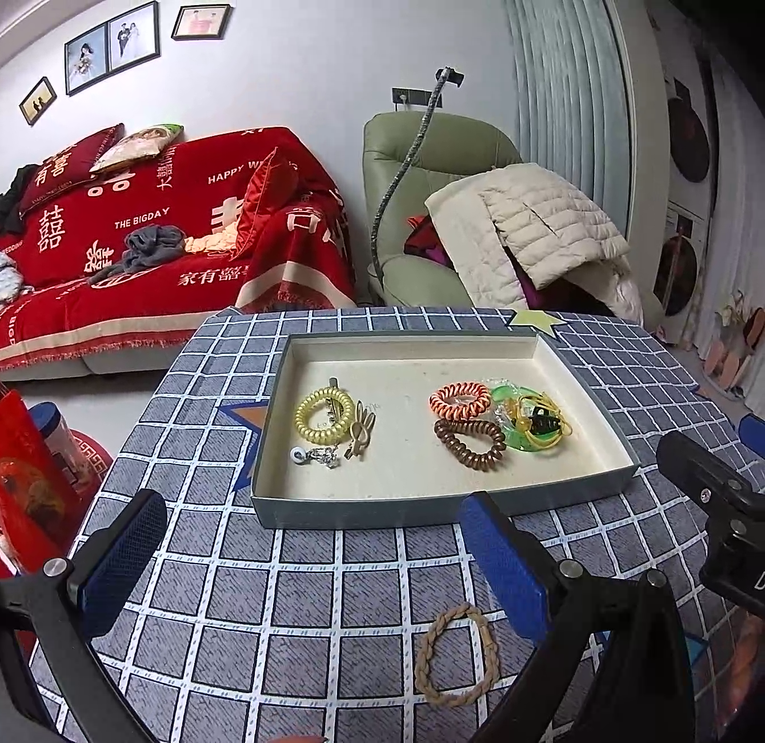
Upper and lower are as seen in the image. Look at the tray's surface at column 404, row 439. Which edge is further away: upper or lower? Upper.
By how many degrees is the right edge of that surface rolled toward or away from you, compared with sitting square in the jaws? Toward by 5 degrees.
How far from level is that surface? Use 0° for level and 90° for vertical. 1 degree.
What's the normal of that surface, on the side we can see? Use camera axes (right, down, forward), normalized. x=0.05, y=-0.84, z=-0.55
